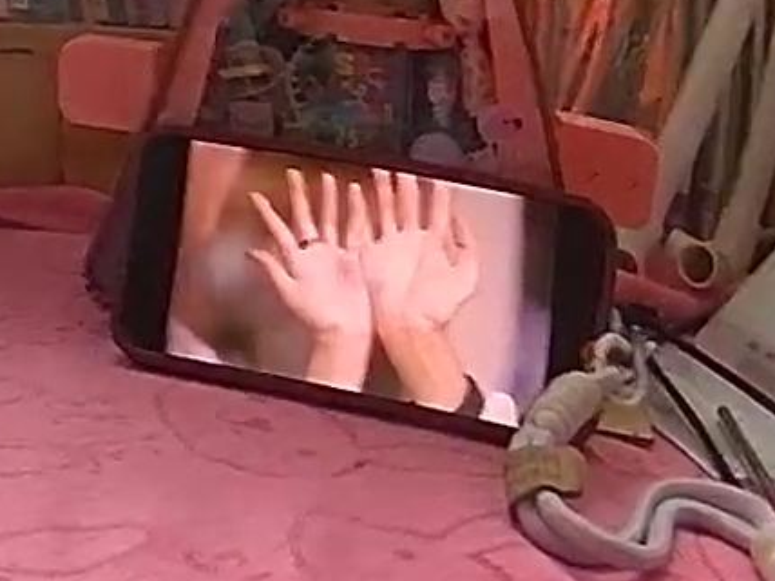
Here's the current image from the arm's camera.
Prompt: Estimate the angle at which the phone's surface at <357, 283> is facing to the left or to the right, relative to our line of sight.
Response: 0°.

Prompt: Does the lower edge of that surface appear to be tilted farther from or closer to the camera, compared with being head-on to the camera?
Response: Closer.

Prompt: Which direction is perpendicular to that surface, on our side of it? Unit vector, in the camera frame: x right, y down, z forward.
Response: (0.02, -0.20, -0.98)

